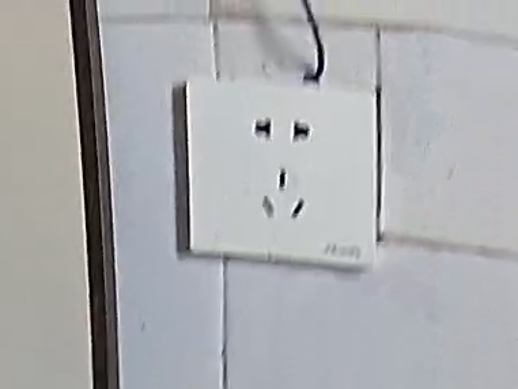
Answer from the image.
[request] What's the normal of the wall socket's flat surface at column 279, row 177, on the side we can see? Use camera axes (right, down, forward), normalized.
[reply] [-0.12, -0.07, -0.99]
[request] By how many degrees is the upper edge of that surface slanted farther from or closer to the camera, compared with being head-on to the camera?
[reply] 5 deg farther.
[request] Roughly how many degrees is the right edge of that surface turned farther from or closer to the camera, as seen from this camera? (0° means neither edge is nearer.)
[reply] 6 deg closer.
